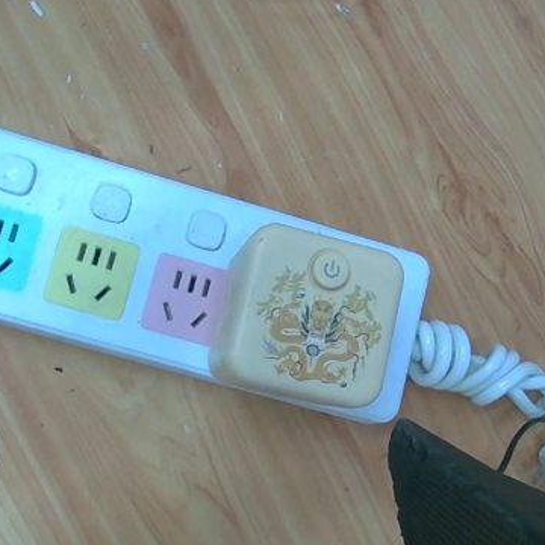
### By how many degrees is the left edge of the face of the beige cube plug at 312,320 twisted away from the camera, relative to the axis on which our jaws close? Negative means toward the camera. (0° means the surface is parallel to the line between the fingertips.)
-7

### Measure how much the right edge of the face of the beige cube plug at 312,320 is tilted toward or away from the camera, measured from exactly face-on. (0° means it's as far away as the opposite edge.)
15 degrees away.

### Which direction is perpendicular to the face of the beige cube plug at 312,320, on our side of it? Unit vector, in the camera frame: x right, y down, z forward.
(0.21, -0.16, -0.96)

